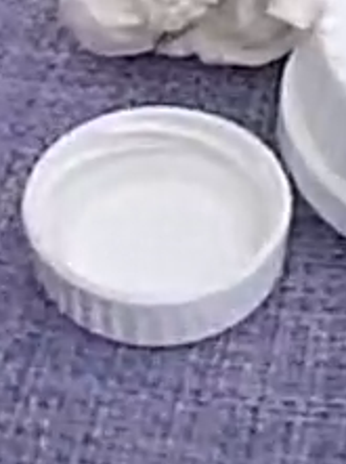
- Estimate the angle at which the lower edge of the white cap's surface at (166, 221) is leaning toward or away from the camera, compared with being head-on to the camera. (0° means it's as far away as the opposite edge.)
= 36° toward
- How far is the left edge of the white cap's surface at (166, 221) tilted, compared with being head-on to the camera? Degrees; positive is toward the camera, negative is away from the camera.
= -1
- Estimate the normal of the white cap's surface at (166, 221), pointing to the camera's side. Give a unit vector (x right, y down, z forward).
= x=-0.01, y=-0.58, z=-0.82
